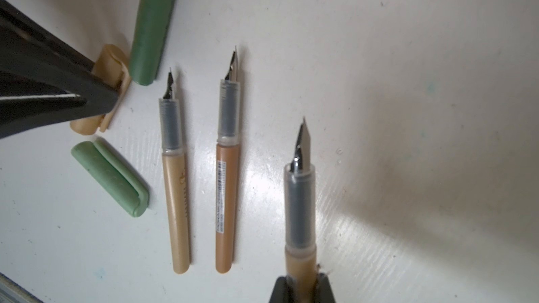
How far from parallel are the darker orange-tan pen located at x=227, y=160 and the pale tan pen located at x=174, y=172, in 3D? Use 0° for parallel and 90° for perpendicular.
3 deg.
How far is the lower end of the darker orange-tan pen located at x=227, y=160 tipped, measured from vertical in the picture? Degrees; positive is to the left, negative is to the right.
2
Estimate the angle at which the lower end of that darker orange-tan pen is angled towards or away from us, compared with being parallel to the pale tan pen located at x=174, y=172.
1 deg towards us.
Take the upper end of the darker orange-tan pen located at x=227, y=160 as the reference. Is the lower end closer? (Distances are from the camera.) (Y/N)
N
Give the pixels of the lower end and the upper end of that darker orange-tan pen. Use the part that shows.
x=224, y=273 and x=231, y=49
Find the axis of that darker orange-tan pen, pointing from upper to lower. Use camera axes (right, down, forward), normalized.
x=-0.08, y=0.97, z=0.25
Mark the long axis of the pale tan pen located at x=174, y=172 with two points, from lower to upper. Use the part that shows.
x=183, y=273 and x=166, y=72
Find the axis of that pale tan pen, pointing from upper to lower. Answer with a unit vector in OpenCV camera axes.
x=-0.04, y=0.96, z=0.27
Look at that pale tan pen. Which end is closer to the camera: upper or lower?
The upper end.
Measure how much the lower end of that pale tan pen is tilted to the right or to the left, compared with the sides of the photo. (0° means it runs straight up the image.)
5 deg to the right.
